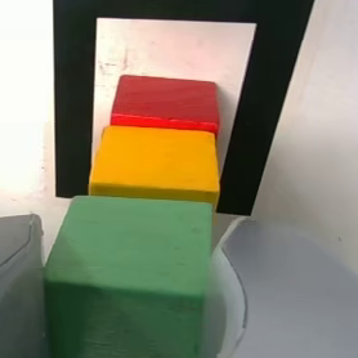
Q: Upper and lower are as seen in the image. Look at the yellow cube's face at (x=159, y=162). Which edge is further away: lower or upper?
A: The upper edge.
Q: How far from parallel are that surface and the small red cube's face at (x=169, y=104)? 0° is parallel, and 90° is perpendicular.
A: 3°.
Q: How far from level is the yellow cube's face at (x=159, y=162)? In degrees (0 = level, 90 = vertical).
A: 89°.
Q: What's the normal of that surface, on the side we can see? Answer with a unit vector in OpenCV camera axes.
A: (0.11, -0.86, -0.50)
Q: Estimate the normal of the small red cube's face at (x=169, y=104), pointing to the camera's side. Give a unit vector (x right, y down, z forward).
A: (0.15, -0.84, -0.52)
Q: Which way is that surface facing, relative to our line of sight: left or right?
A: Right.
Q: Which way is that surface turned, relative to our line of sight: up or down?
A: Up.
